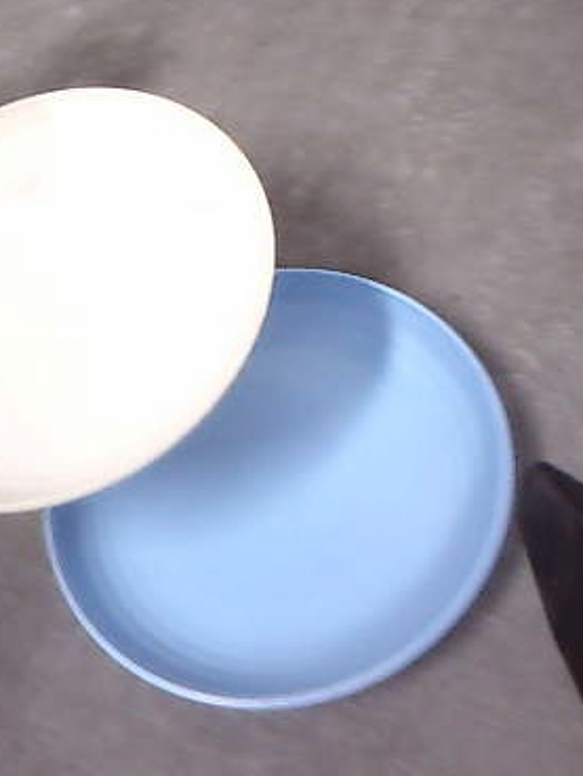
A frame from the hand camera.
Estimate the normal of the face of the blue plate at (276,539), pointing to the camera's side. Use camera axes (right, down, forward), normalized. [-0.14, -0.48, -0.87]
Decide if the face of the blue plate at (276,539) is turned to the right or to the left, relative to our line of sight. left
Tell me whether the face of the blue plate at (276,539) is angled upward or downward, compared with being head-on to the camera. up
